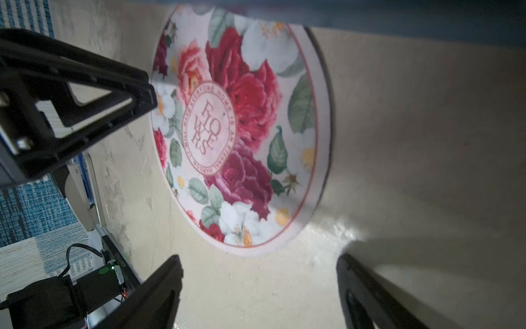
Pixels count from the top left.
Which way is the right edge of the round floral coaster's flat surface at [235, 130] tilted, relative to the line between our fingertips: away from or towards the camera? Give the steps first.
Normal (right, down, forward): [-0.58, 0.20, -0.79]
Line between the fingertips: [1.00, 0.01, 0.01]
Result: Towards the camera.
